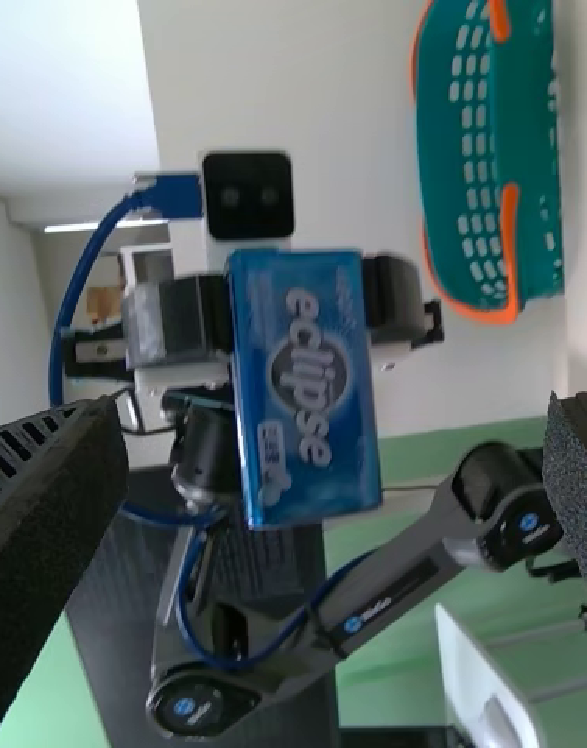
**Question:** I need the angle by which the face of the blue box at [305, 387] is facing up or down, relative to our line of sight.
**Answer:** 0 degrees

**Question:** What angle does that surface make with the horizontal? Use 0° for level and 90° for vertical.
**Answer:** 88 degrees

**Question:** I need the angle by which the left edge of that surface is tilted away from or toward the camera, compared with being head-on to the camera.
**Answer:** 8 degrees toward

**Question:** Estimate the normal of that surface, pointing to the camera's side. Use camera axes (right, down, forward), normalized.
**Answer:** (0.11, -0.01, -0.99)

